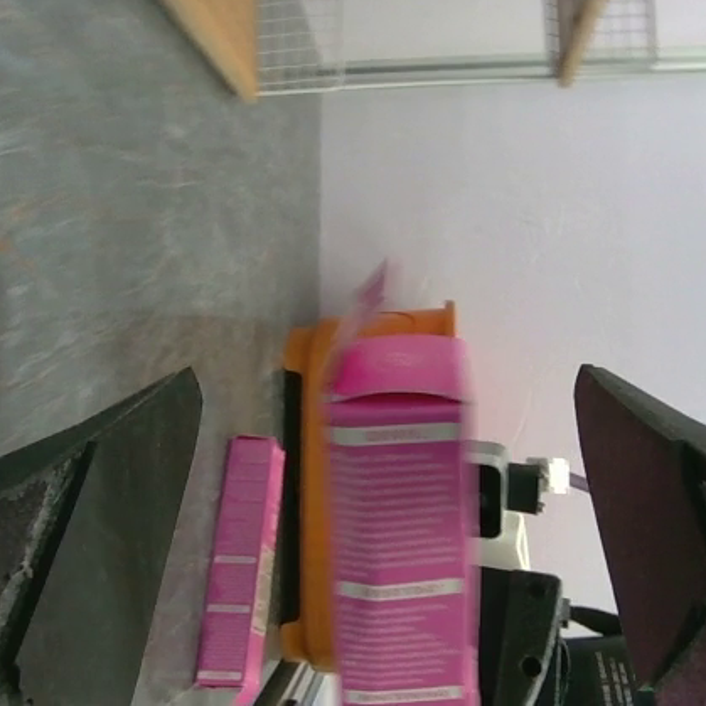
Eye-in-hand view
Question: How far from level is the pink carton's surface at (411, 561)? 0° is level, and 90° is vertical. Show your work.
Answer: Normal (right, down, forward): (-0.05, 0.34, -0.94)
Up: (0.99, -0.01, -0.14)
Result: 86 degrees

